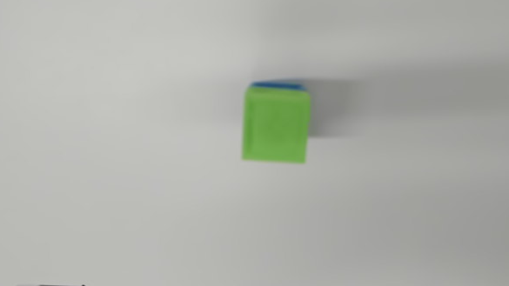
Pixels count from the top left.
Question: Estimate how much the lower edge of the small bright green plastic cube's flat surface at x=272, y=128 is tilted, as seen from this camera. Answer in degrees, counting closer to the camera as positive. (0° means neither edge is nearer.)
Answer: -9

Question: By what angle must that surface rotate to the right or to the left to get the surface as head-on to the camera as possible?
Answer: turn it right by 1 degree

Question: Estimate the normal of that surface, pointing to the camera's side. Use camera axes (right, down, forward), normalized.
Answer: [-0.05, 0.19, -0.98]

